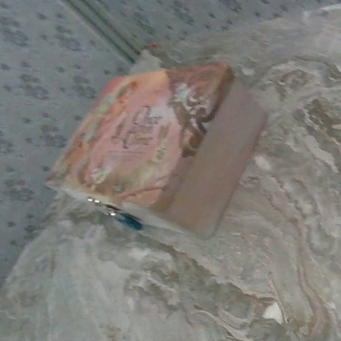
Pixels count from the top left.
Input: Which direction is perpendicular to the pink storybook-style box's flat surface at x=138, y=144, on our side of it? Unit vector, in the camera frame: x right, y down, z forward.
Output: x=-0.68, y=-0.51, z=-0.52
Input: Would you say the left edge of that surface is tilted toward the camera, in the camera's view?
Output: no
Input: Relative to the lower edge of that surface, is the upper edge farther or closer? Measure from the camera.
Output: farther
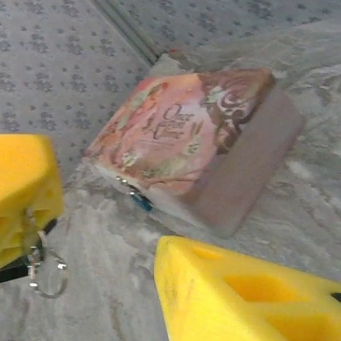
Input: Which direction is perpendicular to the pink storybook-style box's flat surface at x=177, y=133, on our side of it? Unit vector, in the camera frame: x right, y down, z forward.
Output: x=-0.57, y=-0.58, z=-0.58
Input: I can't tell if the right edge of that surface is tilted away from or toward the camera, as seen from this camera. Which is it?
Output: toward
